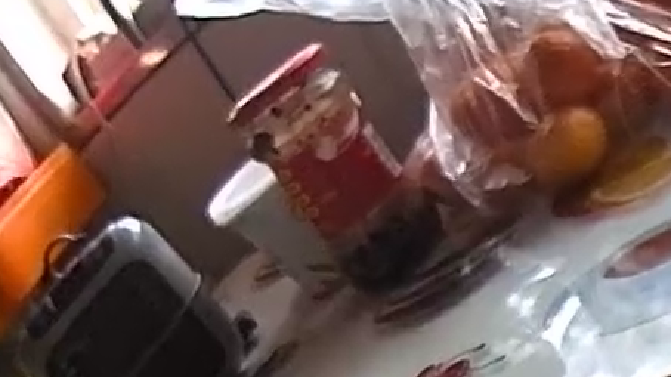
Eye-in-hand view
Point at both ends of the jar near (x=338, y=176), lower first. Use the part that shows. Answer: (x=412, y=275) and (x=268, y=75)
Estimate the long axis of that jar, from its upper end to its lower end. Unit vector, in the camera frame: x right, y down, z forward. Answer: x=0.60, y=0.77, z=0.21
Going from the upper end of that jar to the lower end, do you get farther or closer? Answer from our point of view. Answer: farther
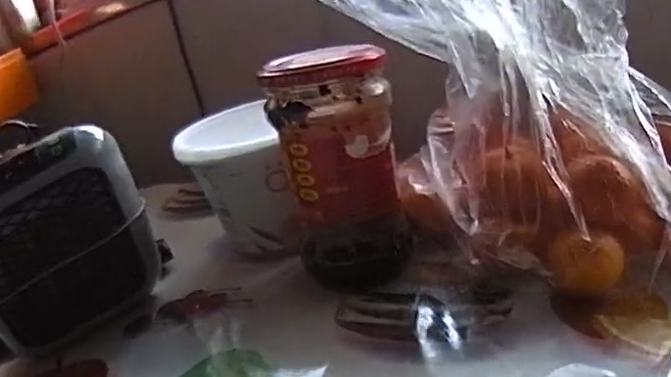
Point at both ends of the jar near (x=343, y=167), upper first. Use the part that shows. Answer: (x=319, y=49) and (x=367, y=288)
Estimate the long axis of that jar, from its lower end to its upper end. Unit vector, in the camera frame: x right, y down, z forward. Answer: x=-0.19, y=-0.91, z=-0.37
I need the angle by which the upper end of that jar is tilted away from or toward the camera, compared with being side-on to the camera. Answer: 21 deg toward the camera
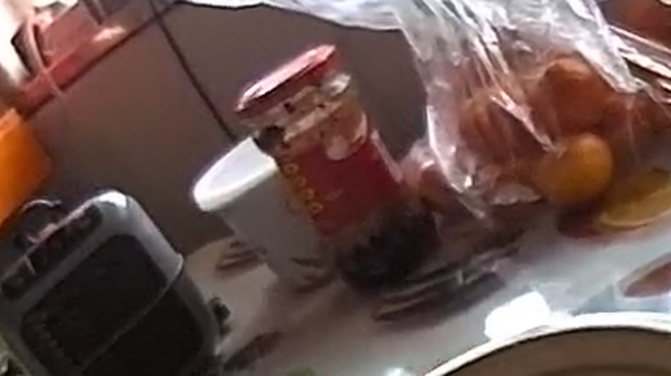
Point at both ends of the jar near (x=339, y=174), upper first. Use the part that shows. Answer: (x=277, y=66) and (x=404, y=281)
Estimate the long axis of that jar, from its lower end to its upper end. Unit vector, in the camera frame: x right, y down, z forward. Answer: x=-0.51, y=-0.82, z=-0.27
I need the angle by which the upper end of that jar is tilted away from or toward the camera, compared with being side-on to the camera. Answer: 15 deg toward the camera
